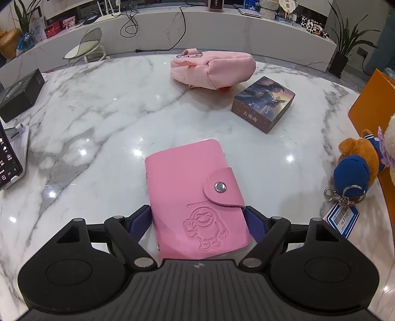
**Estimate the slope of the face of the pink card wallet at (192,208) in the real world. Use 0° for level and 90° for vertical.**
6°.

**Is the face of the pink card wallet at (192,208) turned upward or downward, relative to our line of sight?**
Up.

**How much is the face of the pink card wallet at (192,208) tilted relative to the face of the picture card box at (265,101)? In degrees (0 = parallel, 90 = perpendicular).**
6°.

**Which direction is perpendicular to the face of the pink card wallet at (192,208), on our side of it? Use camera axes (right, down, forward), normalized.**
[-0.08, -0.55, -0.83]

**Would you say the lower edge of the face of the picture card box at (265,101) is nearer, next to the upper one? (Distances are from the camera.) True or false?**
True.

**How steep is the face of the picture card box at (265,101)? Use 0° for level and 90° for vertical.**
0°.

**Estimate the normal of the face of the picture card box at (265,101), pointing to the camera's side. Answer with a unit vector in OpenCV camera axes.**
[0.03, -0.52, -0.85]

